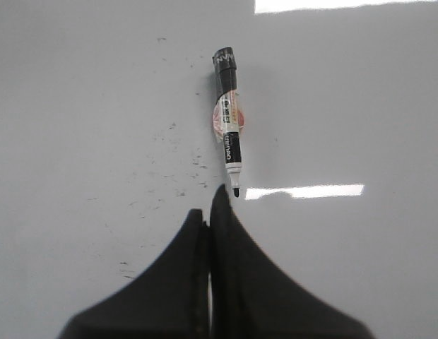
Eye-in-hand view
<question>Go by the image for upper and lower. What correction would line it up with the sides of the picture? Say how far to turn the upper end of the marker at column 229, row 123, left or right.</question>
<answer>Turn it 5° right.</answer>
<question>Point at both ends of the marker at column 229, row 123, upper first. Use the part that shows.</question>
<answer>column 222, row 48 and column 236, row 196</answer>
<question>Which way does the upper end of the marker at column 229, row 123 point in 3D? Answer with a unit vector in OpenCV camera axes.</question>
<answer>(-0.09, -0.99, 0.07)</answer>
